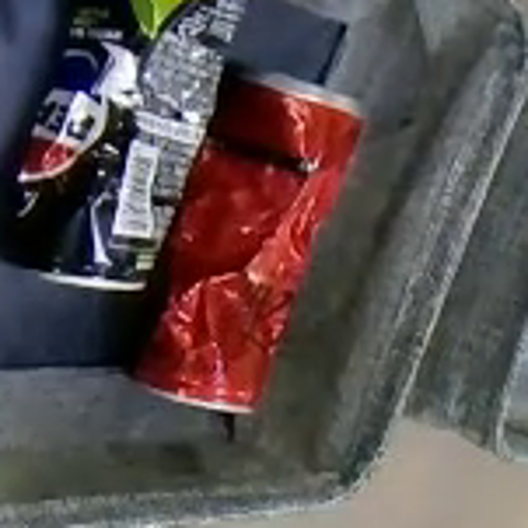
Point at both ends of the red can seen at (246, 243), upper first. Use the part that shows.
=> (302, 82) and (197, 406)
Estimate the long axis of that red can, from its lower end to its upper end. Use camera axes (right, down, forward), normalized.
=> [0.28, -0.96, -0.03]
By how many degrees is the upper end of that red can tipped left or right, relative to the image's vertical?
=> Right by 18 degrees.
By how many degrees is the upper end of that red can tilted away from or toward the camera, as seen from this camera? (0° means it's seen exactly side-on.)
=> Toward the camera by 1 degree.
